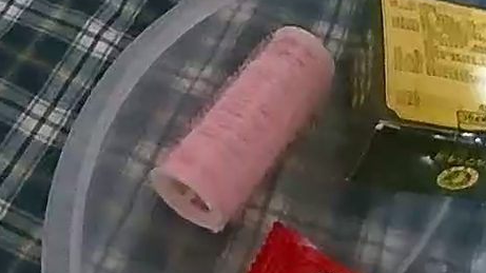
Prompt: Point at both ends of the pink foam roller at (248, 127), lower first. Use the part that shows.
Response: (179, 214) and (316, 37)

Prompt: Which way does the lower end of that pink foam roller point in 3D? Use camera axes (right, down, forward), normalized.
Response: x=-0.53, y=0.69, z=-0.49

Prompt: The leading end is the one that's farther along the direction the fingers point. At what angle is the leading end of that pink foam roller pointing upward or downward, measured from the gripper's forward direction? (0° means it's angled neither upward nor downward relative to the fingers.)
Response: up by 19°

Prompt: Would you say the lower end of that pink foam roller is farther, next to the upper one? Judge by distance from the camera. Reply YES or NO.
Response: NO

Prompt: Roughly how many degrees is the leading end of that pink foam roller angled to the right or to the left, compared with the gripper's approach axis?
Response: right by 34°

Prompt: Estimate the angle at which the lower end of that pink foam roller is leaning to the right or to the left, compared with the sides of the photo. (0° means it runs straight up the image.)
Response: left by 38°

